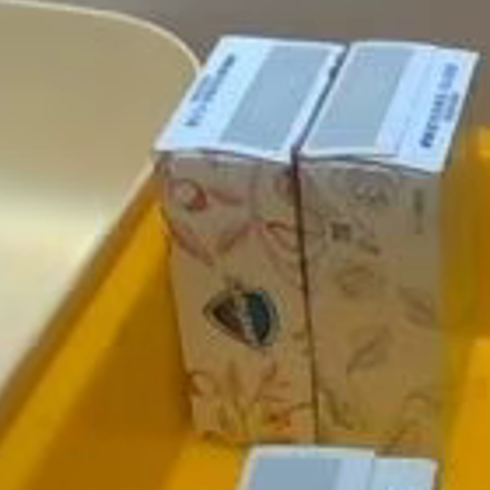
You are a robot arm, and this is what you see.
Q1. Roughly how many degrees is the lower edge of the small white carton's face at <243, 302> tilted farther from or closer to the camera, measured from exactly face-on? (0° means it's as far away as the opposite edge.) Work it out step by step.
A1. Normal (right, down, forward): (-0.26, 0.57, -0.78)
Result: 39 degrees farther from the camera

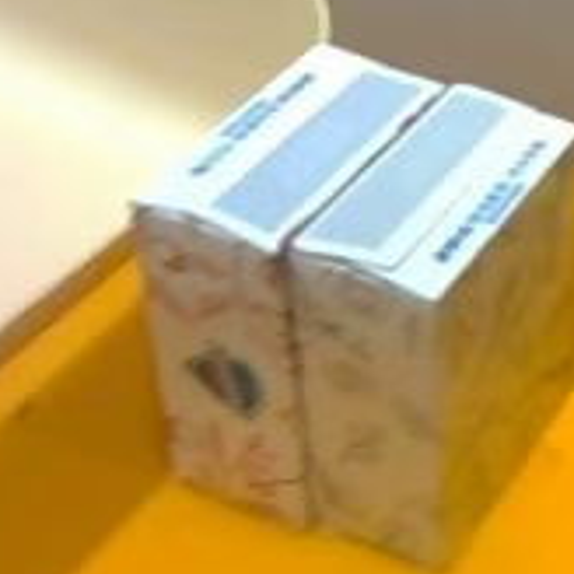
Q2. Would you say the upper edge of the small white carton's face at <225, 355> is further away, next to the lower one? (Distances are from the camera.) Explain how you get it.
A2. Normal (right, down, forward): (-0.56, 0.64, -0.53)
Result: No

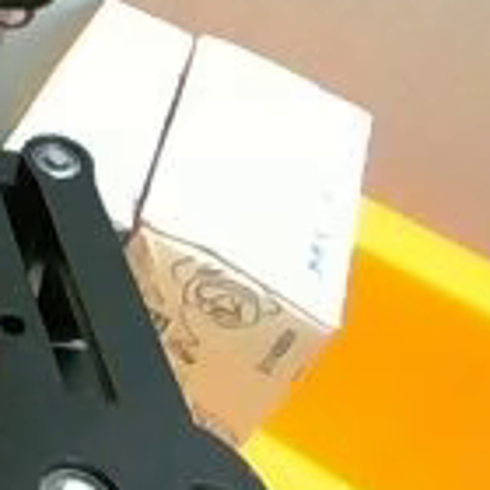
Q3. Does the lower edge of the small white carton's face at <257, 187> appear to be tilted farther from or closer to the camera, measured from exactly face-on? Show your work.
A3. Normal (right, down, forward): (0.41, -0.60, -0.68)
Result: Closer to the camera

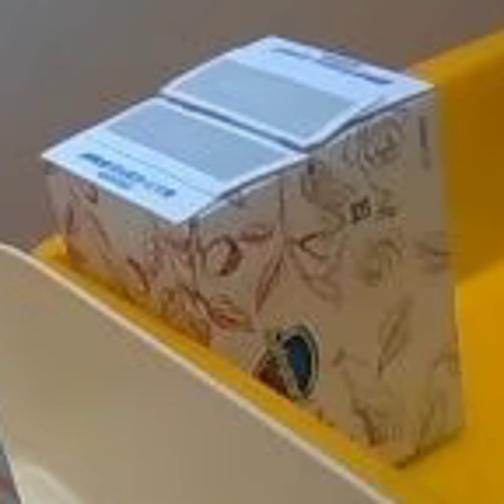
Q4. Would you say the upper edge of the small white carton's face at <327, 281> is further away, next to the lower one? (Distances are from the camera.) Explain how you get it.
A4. Normal (right, down, forward): (0.61, 0.31, -0.73)
Result: No

